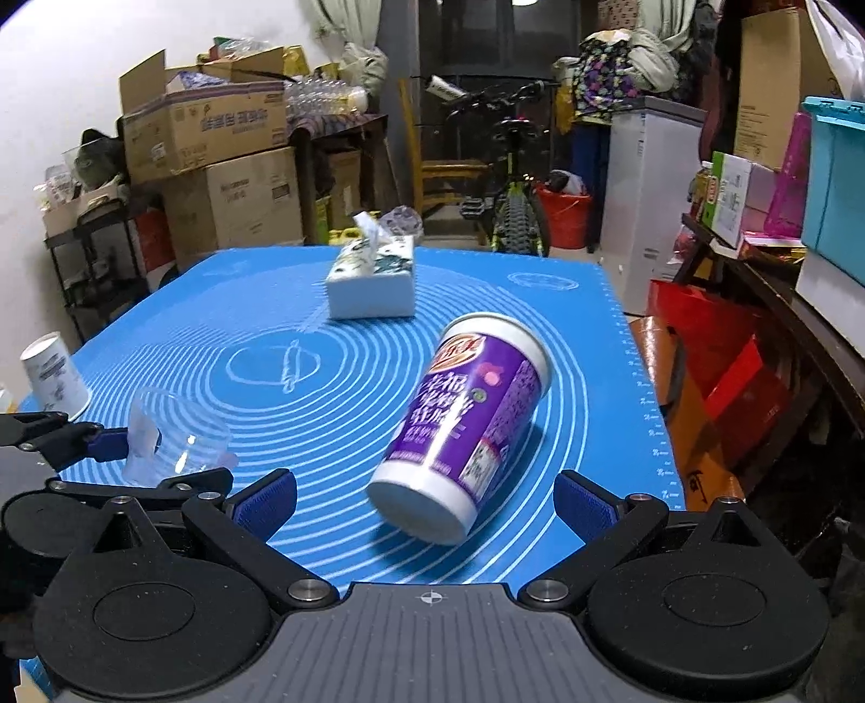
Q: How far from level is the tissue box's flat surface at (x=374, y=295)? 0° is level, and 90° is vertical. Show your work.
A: Normal (right, down, forward): x=0.03, y=0.51, z=-0.86
Up: x=-0.02, y=-0.85, z=-0.53
Result: 89 degrees
